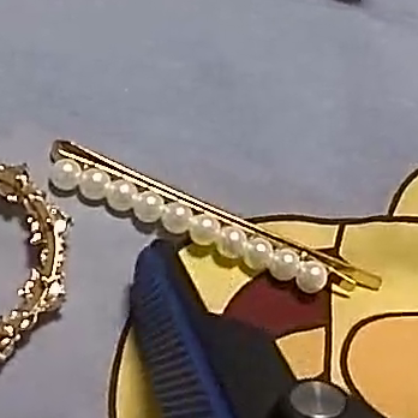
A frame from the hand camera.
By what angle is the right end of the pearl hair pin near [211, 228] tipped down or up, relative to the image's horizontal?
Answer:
down by 23 deg
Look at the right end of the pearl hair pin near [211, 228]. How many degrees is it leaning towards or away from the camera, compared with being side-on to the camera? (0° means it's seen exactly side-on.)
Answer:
away from the camera by 2 deg
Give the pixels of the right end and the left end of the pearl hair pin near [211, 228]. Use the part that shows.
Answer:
[374, 297] and [47, 157]
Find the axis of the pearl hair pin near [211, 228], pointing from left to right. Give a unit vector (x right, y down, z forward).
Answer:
x=0.92, y=0.40, z=0.01
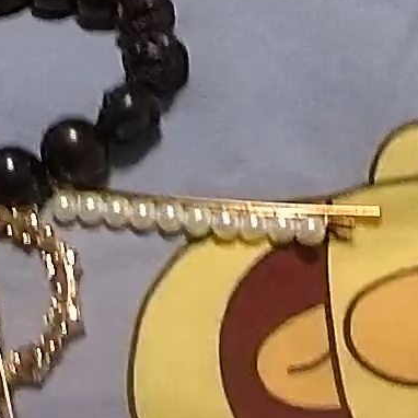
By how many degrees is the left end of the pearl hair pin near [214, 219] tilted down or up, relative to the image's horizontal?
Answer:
up by 4 deg
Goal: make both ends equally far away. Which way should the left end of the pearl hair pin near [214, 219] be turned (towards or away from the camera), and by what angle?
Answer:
turn it towards the camera by 5 deg
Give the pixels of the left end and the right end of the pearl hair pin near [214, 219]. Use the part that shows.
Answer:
[48, 202] and [379, 224]
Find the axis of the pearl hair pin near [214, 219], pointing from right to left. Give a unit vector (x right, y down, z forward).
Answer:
x=-0.99, y=-0.07, z=0.08
